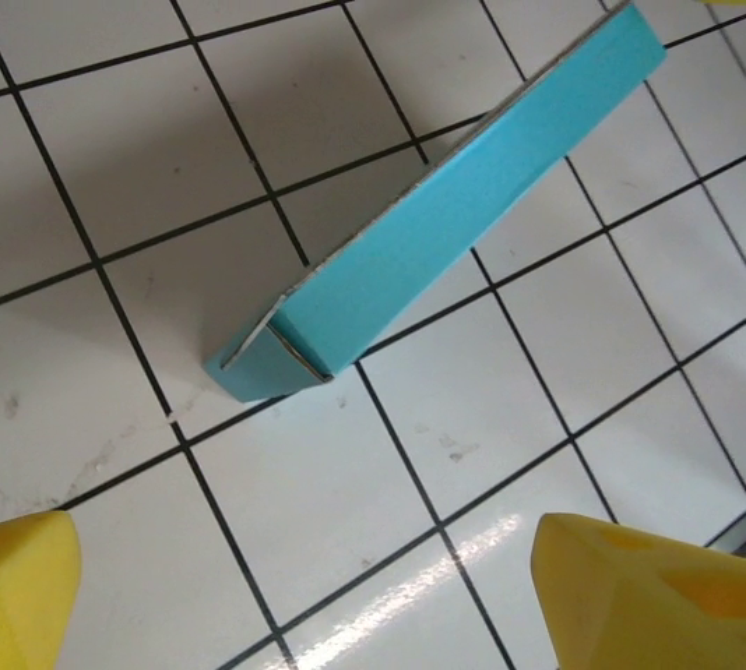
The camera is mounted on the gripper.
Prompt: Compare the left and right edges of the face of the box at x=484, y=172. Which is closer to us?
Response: The left edge.

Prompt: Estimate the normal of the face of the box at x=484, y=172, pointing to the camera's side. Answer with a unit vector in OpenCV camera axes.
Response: [0.50, -0.07, -0.86]

